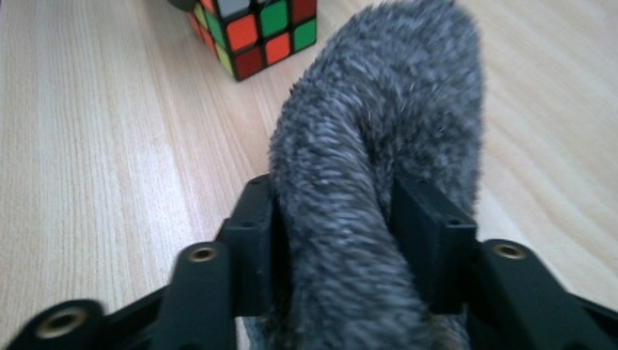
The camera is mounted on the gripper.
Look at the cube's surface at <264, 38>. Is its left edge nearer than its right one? Yes.
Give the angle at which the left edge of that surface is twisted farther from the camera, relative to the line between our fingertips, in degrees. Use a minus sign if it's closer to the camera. -35
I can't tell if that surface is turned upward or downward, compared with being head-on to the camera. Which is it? Downward.
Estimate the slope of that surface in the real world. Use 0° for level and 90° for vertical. 88 deg.
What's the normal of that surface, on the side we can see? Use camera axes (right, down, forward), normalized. (0.57, 0.71, -0.42)
